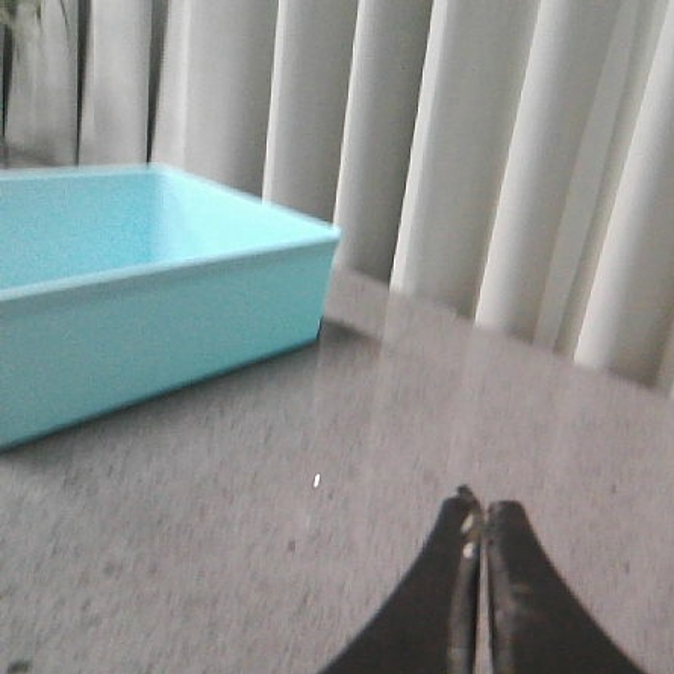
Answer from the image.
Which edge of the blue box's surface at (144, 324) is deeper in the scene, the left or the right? right
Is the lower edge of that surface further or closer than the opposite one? further
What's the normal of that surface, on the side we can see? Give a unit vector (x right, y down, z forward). (0.75, 0.40, -0.53)
